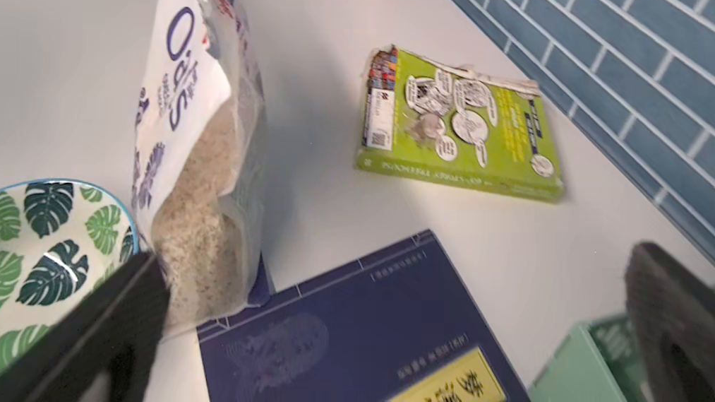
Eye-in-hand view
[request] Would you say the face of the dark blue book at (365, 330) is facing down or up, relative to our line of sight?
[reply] Up.
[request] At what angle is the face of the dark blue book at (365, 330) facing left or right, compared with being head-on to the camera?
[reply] 12° right.
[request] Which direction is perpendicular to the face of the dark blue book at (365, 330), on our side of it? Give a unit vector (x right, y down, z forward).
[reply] x=0.18, y=-0.61, z=-0.77
